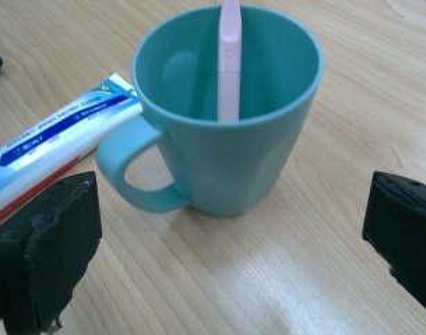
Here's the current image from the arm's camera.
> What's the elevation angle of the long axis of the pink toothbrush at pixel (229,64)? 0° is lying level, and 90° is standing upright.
46°.
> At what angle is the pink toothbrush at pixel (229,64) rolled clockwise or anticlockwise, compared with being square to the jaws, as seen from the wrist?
0°.
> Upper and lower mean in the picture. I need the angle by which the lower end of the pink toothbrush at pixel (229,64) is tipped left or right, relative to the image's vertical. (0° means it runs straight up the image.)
1° left.
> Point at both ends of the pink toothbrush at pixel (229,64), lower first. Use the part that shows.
(227,120) and (230,0)
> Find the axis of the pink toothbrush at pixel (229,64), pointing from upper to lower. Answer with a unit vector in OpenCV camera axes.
[-0.02, 0.98, 0.21]
